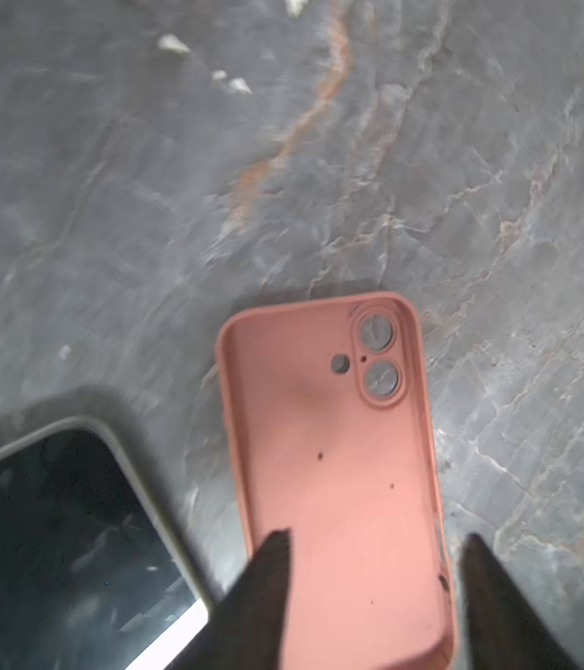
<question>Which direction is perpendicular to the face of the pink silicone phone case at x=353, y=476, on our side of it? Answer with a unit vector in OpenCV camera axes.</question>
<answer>[0.02, 0.02, -1.00]</answer>
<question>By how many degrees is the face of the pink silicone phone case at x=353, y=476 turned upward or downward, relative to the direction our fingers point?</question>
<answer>upward by 25°</answer>
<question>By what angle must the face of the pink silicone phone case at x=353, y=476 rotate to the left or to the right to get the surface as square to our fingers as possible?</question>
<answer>turn it to the left by 15°</answer>
